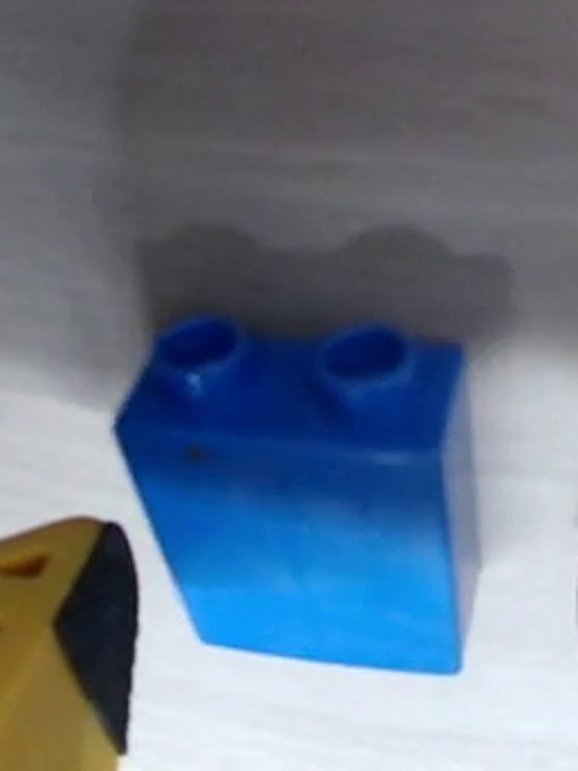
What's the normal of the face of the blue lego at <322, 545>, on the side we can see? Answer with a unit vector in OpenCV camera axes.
x=-0.25, y=0.66, z=-0.71

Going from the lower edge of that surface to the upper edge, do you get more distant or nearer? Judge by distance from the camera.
nearer

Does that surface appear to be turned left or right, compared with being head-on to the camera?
left

